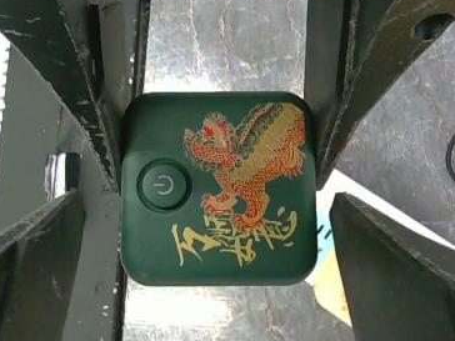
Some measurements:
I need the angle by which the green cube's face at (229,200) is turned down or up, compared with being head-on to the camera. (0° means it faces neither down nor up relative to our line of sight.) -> 0°
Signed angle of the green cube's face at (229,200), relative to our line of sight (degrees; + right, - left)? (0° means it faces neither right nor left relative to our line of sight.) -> 2
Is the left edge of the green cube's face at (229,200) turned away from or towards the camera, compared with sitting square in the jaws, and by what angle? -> 0°
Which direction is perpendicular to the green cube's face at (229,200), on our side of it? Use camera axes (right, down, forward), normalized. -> x=0.02, y=-0.07, z=-1.00
